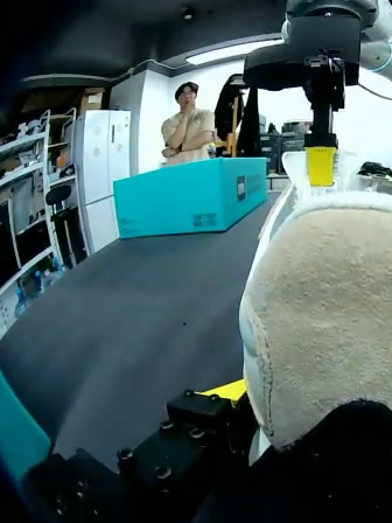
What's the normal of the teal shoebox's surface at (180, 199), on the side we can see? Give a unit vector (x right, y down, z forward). [-0.45, 0.40, -0.79]
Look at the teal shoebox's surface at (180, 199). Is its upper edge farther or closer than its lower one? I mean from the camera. closer
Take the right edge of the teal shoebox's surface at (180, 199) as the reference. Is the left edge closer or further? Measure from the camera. further
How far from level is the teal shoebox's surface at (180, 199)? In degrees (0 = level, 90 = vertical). 89 degrees
